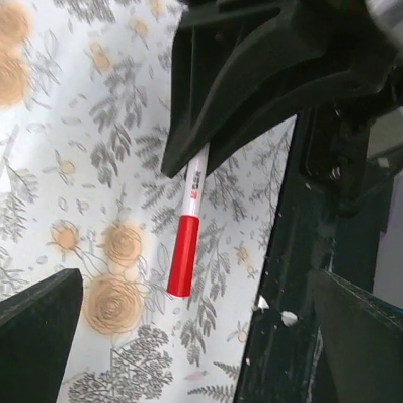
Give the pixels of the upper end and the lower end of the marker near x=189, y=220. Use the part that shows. x=200, y=144 and x=178, y=296
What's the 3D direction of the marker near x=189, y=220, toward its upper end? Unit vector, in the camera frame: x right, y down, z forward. [0.13, -0.96, 0.24]
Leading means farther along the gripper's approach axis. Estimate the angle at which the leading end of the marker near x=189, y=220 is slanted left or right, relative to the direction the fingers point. Right by 9°
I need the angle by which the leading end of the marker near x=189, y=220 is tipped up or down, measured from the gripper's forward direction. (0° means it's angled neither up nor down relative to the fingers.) Up by 30°
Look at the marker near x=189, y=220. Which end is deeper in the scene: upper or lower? The upper end
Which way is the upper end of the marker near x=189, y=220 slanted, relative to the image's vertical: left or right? Right
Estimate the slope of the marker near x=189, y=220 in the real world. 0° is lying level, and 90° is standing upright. 5°
